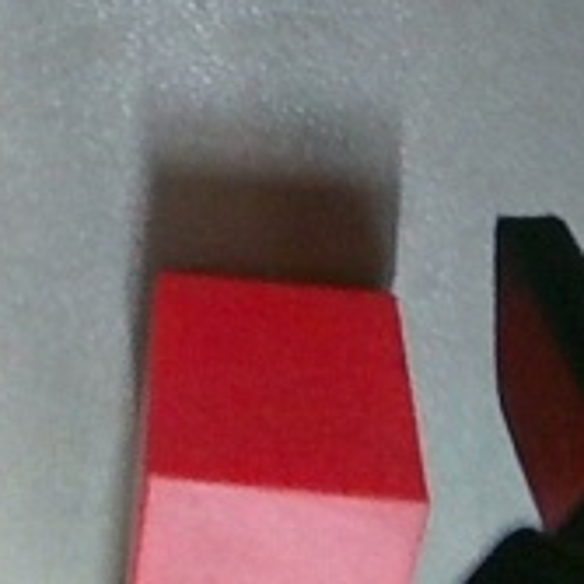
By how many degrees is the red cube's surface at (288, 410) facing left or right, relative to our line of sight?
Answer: 10° right.
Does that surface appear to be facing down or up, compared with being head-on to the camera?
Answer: Up.
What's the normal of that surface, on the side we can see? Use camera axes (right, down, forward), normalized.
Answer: [0.13, -0.71, -0.70]
